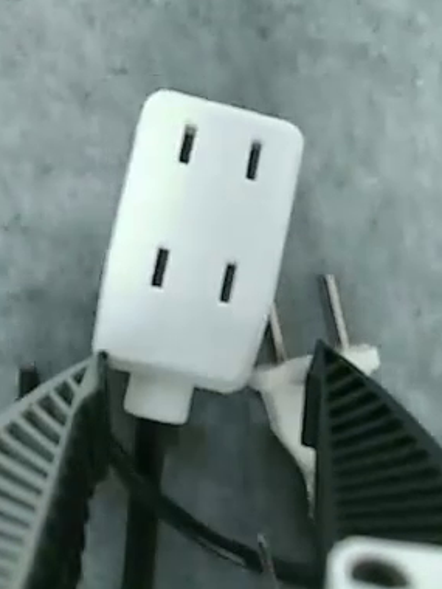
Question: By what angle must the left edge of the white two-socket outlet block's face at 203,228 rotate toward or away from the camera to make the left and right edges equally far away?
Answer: turn it away from the camera by 4°

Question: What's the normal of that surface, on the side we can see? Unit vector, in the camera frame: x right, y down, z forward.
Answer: (0.09, 0.00, -1.00)

